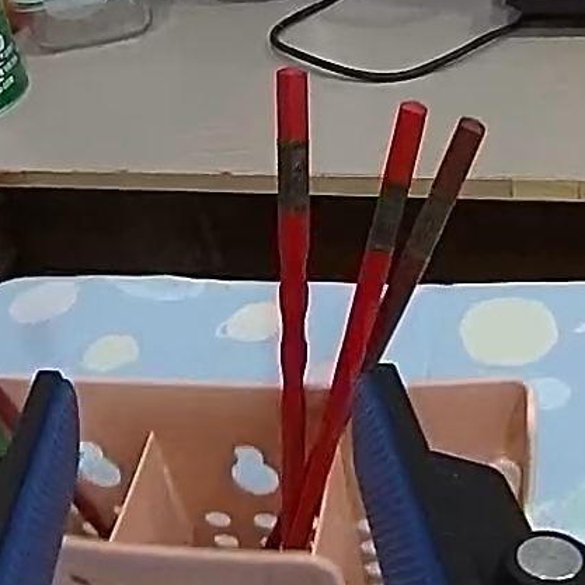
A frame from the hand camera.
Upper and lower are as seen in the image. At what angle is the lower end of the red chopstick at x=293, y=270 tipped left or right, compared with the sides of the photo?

0 deg

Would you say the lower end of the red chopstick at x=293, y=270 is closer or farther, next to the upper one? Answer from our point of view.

farther

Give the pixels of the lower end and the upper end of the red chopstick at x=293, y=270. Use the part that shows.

x=292, y=474 and x=291, y=66

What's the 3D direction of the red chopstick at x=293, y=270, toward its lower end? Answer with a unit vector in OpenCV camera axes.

[0.00, 0.95, 0.31]

